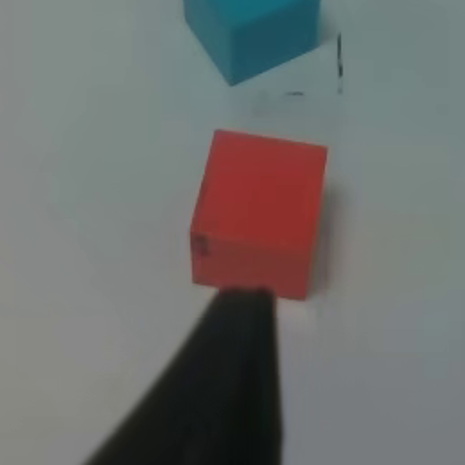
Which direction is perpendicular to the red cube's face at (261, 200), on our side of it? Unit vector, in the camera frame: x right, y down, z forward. (-0.01, -0.45, -0.89)
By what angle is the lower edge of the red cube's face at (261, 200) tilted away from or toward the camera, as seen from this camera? Toward by 28°.
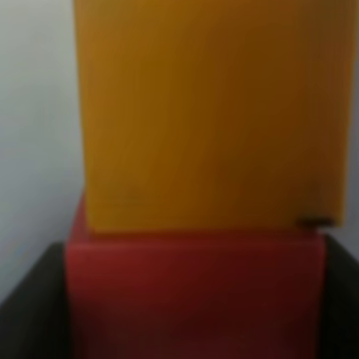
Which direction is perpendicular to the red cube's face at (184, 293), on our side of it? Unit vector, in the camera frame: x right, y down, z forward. (0.03, 0.44, -0.90)
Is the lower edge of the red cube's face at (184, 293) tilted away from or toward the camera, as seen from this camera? Away.
